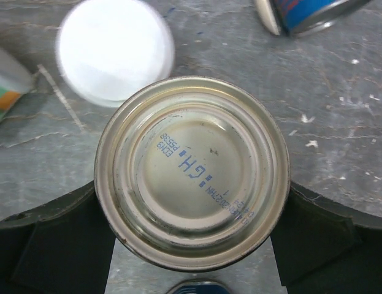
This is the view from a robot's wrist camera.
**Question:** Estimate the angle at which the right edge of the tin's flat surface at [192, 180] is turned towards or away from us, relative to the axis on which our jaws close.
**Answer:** Away from us by 1 degree

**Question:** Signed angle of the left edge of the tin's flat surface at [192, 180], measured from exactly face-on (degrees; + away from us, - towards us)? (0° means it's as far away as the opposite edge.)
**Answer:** 0

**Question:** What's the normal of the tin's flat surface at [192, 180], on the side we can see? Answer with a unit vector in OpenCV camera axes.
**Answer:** x=0.00, y=-0.20, z=-0.98

